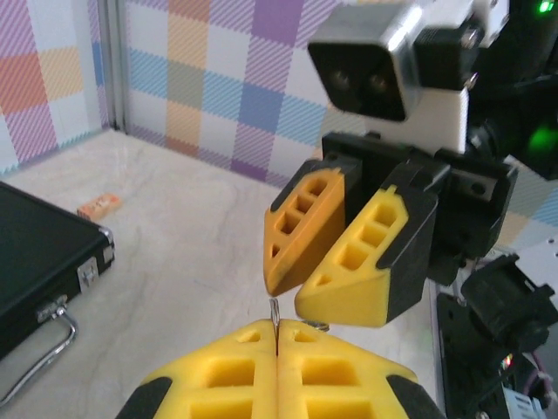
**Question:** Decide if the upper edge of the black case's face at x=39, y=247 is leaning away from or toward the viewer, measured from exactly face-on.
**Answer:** Away.

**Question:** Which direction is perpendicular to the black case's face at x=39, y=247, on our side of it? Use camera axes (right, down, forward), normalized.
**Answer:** [0.21, -0.79, -0.58]

